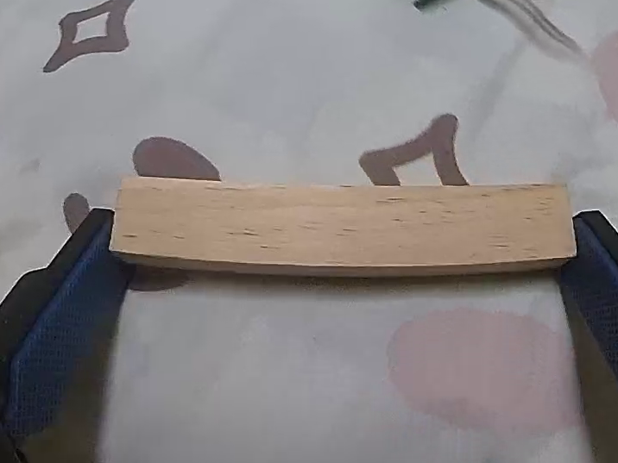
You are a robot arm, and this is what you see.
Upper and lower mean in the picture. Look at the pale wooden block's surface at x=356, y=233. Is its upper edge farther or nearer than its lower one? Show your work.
Normal (right, down, forward): (-0.01, -0.23, -0.97)
Result: farther
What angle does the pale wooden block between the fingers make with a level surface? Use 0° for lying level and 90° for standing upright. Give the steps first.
Ends: right x=575, y=220; left x=110, y=226
Axis, left to right (right, down, forward): (1.00, 0.00, -0.02)
Up: (-0.01, -0.33, -0.94)
Result: 0°
